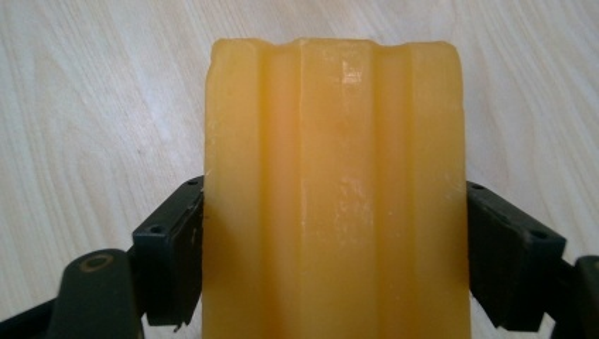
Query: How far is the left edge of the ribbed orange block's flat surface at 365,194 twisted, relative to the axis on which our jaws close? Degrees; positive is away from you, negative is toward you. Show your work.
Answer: Normal (right, down, forward): x=0.09, y=-0.05, z=-0.99
Line between the fingertips: x=1.00, y=0.01, z=0.01
Result: -5
